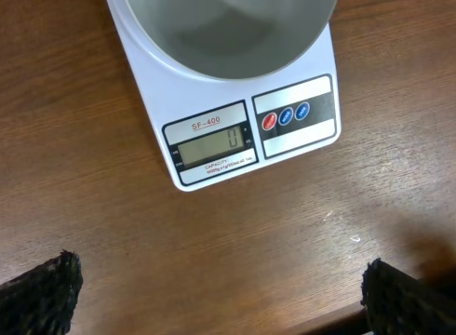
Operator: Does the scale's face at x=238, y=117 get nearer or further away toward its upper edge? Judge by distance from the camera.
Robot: nearer
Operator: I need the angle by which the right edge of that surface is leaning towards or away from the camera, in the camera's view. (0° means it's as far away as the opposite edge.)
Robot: 14 degrees away
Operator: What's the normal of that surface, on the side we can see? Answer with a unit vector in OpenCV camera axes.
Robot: [0.20, 0.36, -0.91]
